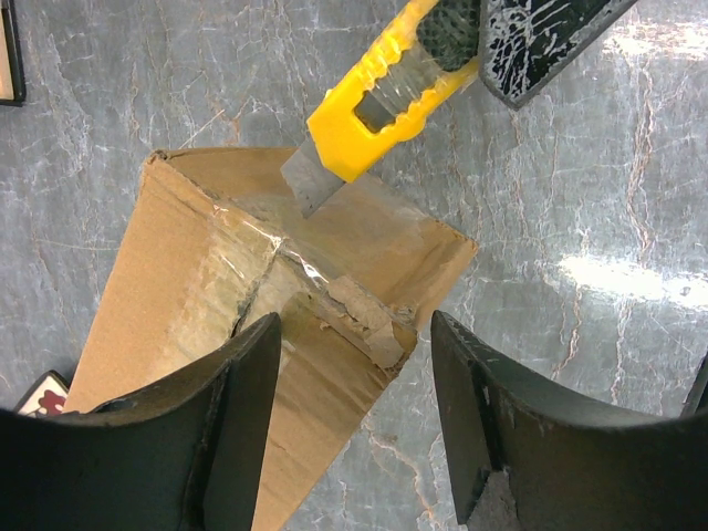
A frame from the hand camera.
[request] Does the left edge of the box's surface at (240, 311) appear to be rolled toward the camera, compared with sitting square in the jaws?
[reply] no
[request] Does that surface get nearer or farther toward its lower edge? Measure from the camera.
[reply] farther
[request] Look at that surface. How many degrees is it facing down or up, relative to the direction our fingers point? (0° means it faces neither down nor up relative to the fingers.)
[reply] 36° up
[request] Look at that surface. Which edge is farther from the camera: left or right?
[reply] left
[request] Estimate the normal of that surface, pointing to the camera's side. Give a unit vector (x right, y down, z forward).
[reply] [-0.35, 0.24, -0.91]
